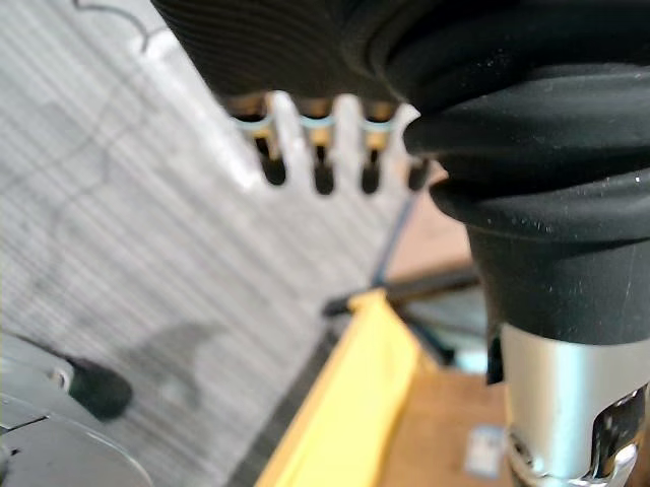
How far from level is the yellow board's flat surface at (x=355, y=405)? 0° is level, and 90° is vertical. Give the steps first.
Normal (right, down, forward): (0.56, -0.32, -0.77)
Up: (0.62, -0.28, -0.73)
Result: 5 deg

